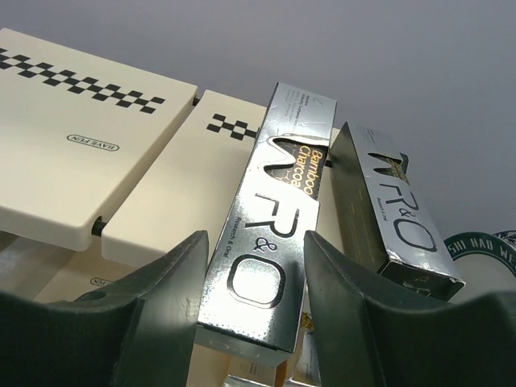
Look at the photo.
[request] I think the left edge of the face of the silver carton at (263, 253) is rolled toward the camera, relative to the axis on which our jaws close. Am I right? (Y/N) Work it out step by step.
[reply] Normal (right, down, forward): [0.20, -0.62, -0.76]
Line between the fingertips: [1.00, 0.00, -0.01]
Result: Y
